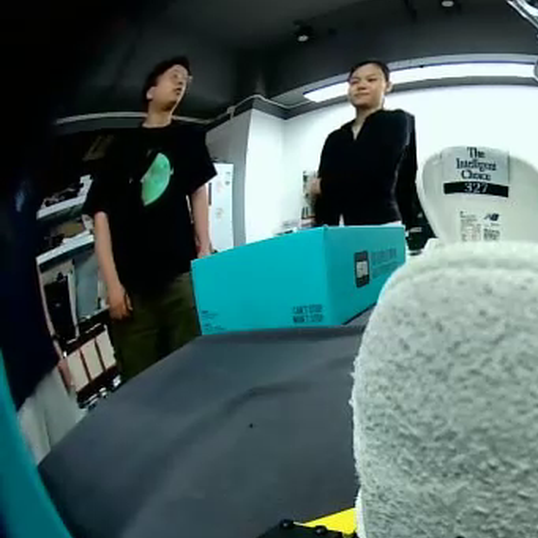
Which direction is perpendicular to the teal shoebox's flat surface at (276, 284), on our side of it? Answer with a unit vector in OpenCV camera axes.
x=-0.63, y=0.14, z=-0.76

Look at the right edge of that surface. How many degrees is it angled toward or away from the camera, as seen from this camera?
Toward the camera by 38°

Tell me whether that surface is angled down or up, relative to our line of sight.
Down

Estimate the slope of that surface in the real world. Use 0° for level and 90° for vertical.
89°

